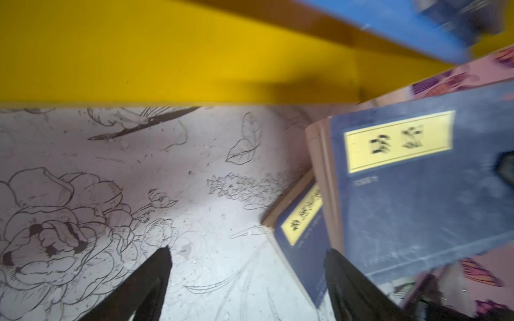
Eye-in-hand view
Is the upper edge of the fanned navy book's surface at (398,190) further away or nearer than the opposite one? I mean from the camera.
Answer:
Nearer.
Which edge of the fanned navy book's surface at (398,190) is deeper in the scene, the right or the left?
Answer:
Right.
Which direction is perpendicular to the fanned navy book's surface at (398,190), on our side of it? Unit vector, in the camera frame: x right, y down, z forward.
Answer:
[0.17, 0.10, -0.98]
